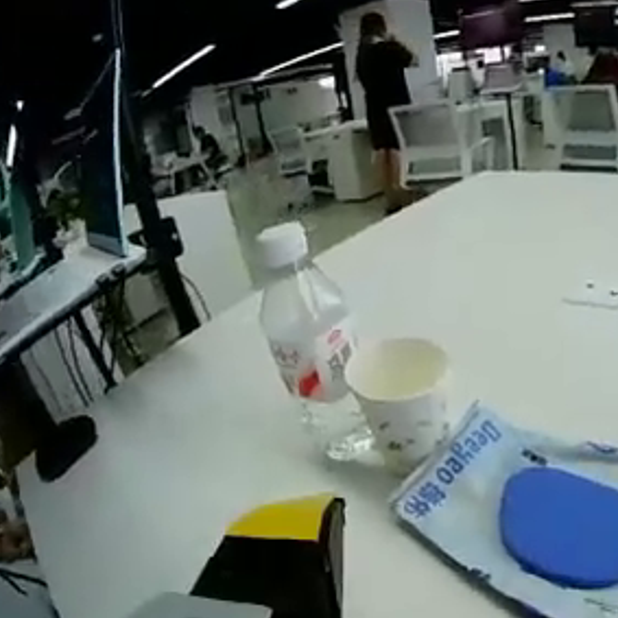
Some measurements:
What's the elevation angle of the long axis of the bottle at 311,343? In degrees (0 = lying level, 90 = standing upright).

81°.

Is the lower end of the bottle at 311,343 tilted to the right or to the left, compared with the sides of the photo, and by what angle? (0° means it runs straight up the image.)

To the right by 16°.

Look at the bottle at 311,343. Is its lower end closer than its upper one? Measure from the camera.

No.

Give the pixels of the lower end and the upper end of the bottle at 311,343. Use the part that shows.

348,461 and 282,223

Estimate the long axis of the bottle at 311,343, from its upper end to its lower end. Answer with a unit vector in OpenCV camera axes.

x=0.24, y=0.94, z=0.26

